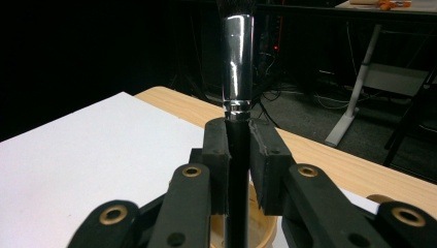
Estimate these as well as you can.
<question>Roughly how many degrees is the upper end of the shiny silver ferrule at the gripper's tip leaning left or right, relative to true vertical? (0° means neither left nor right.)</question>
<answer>3 degrees left</answer>
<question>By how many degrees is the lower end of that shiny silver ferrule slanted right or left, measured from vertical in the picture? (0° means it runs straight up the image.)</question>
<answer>0 degrees</answer>
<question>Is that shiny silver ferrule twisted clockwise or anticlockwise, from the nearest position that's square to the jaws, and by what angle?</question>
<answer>1 degree anticlockwise</answer>
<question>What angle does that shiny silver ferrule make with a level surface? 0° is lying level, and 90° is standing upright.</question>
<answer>66 degrees</answer>
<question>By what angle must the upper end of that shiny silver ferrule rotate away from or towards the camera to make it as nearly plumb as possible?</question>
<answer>turn it 24 degrees towards the camera</answer>
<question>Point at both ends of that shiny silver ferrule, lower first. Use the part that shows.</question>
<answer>(237, 119) and (237, 15)</answer>
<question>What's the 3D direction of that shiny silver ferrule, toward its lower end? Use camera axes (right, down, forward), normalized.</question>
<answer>(0.02, 0.98, 0.19)</answer>
